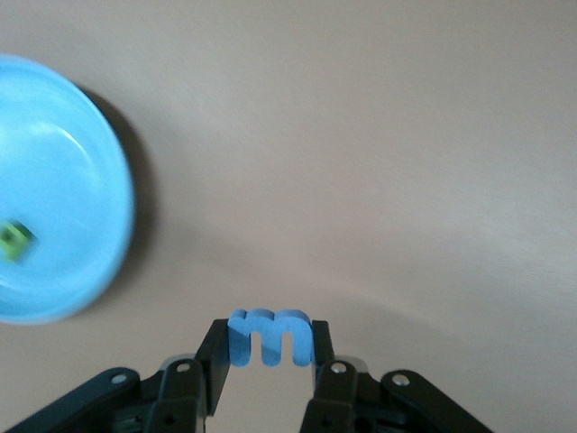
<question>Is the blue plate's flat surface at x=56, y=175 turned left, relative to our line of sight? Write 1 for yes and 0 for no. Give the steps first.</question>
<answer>Normal (right, down, forward): x=-0.12, y=0.09, z=-0.99
Result: 1</answer>
